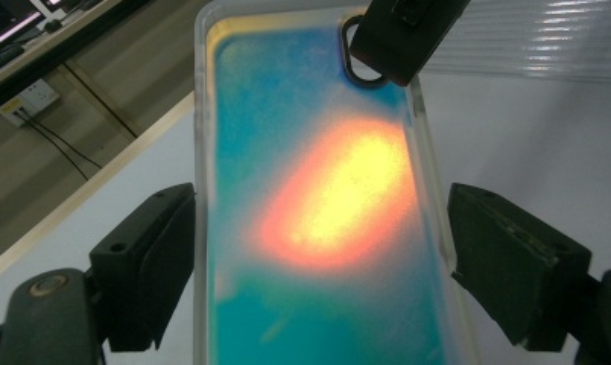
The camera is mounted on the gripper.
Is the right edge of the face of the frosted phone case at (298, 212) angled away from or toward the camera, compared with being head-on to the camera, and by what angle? away by 3°
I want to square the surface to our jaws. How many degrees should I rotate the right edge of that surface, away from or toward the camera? turn it toward the camera by 1°
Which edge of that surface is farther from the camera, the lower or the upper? upper
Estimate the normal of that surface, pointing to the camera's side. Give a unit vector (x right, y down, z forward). [0.06, -0.25, -0.97]
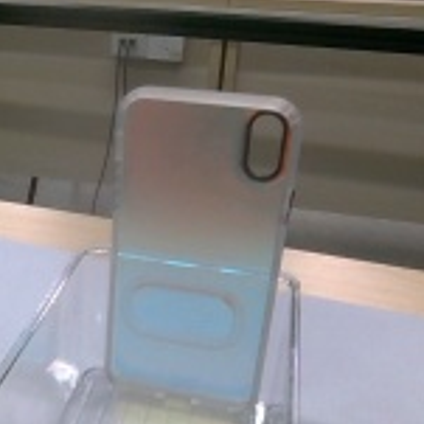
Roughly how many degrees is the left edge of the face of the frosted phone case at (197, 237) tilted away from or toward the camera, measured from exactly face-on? away by 6°
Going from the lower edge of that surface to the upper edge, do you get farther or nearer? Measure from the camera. nearer
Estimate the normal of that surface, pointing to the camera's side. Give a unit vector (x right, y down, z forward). [-0.08, 0.39, -0.92]
